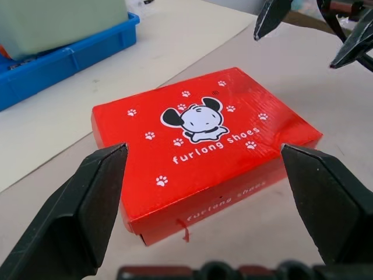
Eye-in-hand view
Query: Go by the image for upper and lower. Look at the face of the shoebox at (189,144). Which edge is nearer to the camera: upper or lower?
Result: lower
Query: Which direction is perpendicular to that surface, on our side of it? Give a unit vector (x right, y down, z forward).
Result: (0.00, -0.67, -0.74)
